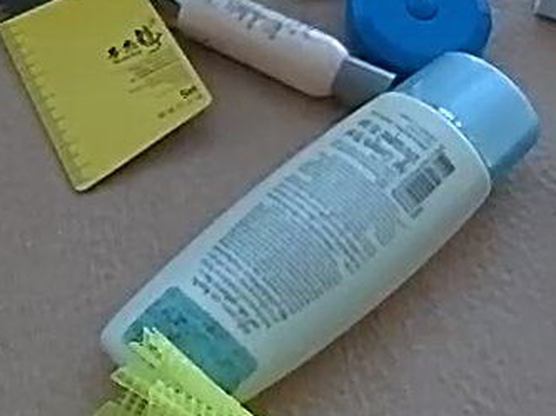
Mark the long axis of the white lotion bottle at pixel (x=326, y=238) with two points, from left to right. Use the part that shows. (x=138, y=391) and (x=510, y=79)
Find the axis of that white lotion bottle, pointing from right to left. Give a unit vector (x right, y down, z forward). x=-0.72, y=0.57, z=-0.39
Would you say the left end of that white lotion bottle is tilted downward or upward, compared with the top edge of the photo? down
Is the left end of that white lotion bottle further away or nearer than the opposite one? nearer
